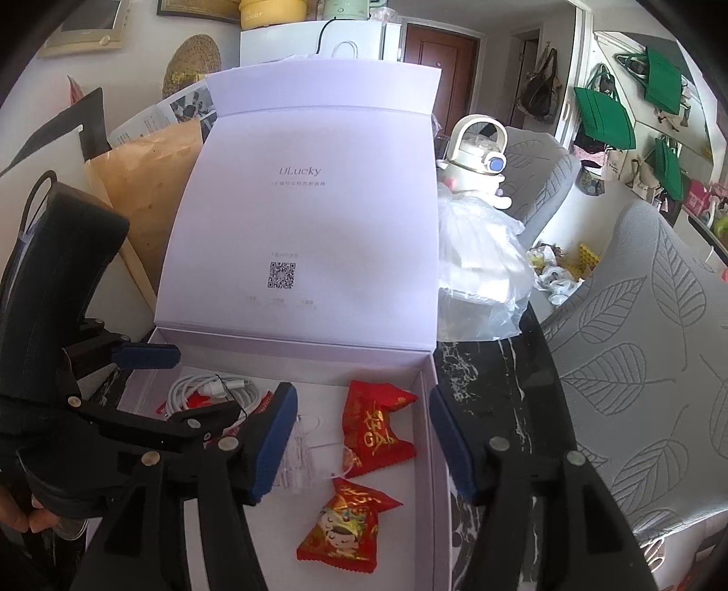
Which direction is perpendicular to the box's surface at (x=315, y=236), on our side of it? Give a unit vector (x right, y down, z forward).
[0.03, -0.19, -0.98]
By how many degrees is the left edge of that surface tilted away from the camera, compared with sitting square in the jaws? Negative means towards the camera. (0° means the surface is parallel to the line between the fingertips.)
-1
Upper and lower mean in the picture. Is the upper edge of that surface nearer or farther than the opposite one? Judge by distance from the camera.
Farther.
